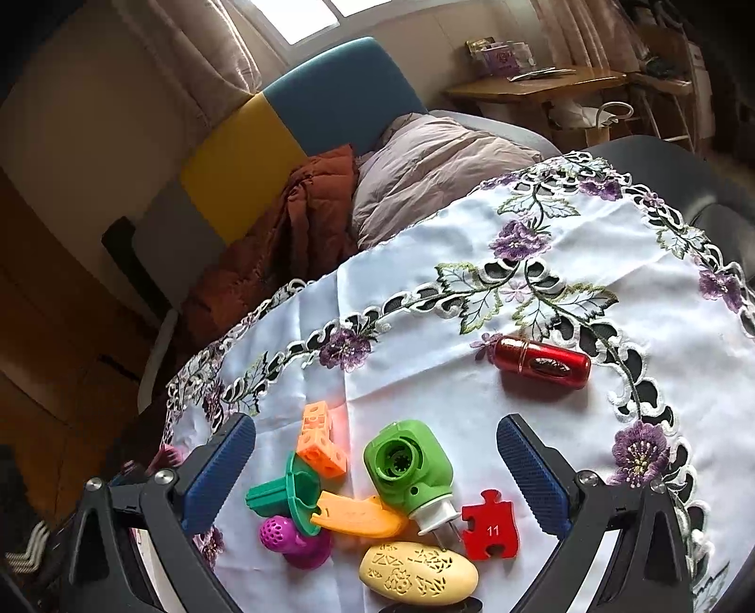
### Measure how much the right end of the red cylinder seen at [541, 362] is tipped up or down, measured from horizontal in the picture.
16° down

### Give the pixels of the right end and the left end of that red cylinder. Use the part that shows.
[588, 376] and [494, 349]

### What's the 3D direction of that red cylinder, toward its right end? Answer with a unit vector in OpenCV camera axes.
(0.74, 0.17, -0.64)

